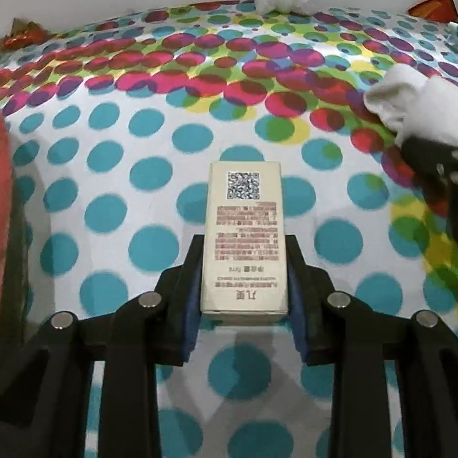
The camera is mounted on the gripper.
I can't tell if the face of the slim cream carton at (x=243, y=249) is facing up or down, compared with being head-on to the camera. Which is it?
up
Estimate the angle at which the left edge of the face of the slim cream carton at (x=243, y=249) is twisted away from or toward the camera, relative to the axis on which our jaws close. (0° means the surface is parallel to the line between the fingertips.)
1 degree toward the camera
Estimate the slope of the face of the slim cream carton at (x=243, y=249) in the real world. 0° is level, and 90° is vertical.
5 degrees
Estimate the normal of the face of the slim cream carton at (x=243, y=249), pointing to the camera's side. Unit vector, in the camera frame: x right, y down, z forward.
x=-0.02, y=-0.37, z=-0.93
